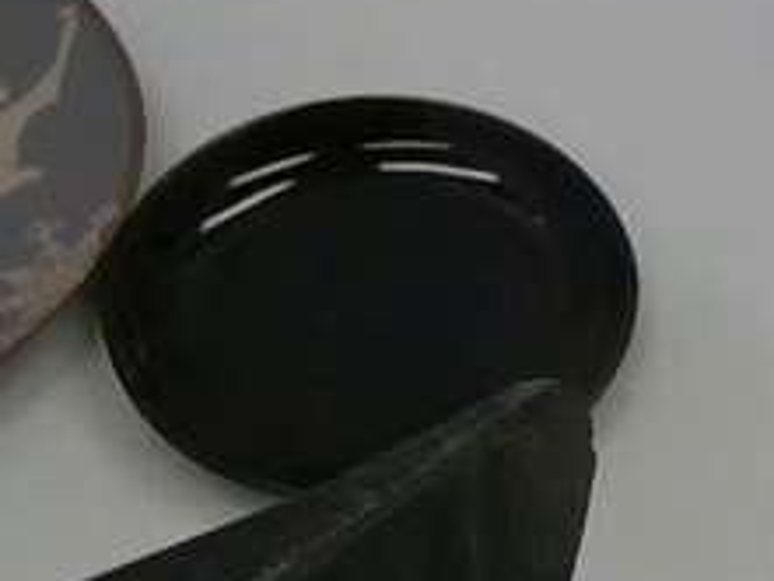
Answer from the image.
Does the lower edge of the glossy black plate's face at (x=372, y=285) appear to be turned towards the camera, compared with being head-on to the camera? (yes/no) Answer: Yes.
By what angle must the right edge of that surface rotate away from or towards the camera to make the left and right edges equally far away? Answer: Turn it 4° away from the camera.
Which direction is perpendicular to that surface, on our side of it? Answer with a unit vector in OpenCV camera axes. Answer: [-0.06, -0.53, -0.84]
